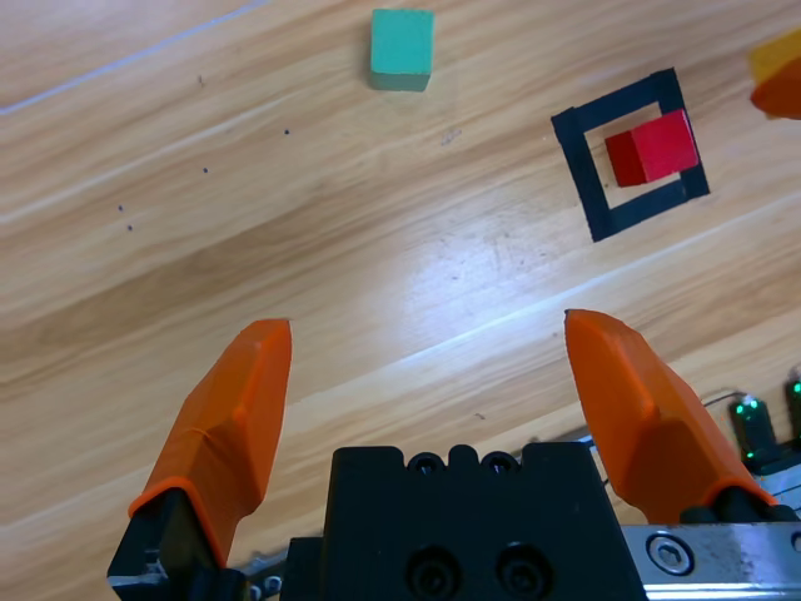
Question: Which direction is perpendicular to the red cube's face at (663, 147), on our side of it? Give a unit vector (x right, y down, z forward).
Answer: [0.07, 0.14, -0.99]

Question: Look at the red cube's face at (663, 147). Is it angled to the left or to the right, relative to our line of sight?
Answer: right

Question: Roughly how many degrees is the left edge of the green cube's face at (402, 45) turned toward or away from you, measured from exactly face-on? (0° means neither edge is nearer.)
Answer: 3° toward

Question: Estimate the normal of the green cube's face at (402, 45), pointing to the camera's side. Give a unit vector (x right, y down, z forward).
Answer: [0.05, 0.13, -0.99]

